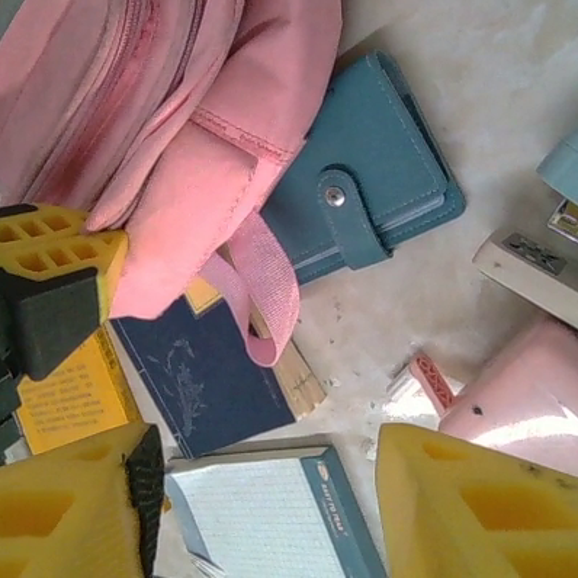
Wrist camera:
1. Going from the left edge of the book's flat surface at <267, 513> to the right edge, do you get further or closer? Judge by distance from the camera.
closer
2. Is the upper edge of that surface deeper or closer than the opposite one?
closer
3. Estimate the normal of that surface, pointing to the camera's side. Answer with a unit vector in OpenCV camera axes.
(-0.50, 0.33, -0.80)
